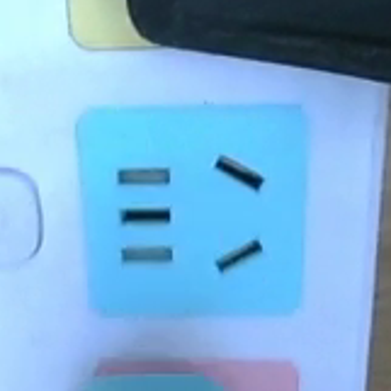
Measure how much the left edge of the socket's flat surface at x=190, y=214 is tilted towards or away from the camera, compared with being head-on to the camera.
0 degrees

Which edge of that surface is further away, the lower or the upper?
the lower edge

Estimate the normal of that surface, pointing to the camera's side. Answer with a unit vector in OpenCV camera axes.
x=0.00, y=0.32, z=-0.95

